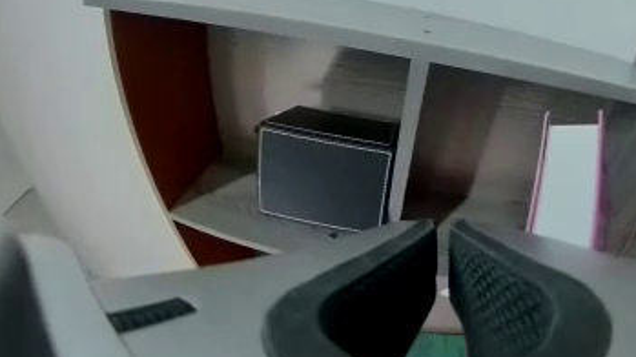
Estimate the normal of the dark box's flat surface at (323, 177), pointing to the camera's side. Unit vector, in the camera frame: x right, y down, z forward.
[-0.33, 0.43, -0.84]
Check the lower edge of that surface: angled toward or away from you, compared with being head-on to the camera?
Away from me
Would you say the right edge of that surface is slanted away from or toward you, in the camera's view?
Toward me
